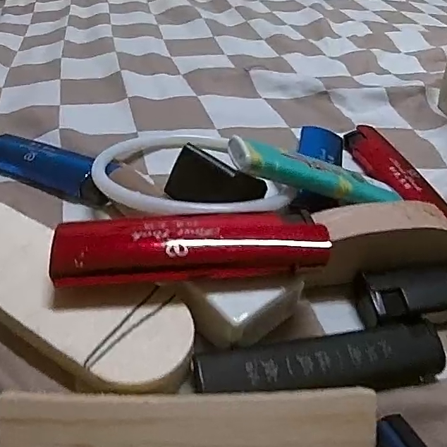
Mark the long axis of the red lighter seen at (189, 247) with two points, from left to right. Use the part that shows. (47, 256) and (331, 243)
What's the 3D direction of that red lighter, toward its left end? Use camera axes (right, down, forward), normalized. [-0.99, 0.03, -0.13]
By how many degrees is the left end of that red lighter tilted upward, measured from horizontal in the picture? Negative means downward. -2
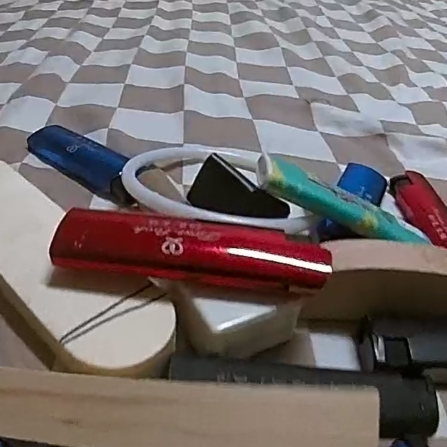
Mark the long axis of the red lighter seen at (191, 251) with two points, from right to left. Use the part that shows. (330, 274) and (51, 232)
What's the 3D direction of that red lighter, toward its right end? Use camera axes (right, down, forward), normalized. [0.99, 0.15, -0.04]
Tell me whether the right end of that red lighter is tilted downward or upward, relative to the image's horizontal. Downward
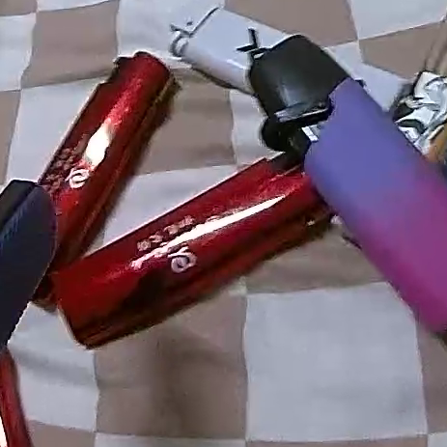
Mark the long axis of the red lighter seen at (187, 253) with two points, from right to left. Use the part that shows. (309, 176) and (63, 323)
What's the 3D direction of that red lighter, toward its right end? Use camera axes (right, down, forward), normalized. [0.84, -0.53, -0.09]
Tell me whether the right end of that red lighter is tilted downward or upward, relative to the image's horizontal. Upward
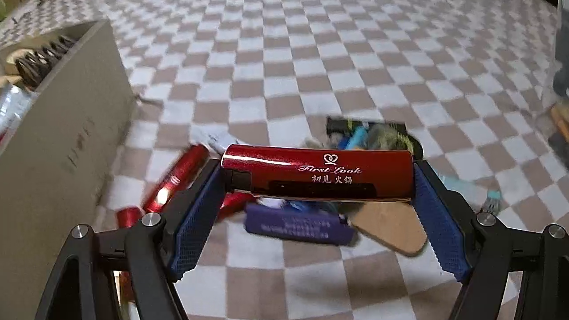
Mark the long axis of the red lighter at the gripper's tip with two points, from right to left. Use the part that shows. (415, 175) and (220, 169)
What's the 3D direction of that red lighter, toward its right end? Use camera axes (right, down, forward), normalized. [0.98, 0.04, -0.19]
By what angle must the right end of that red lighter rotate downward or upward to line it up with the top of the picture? Turn it upward by 2 deg
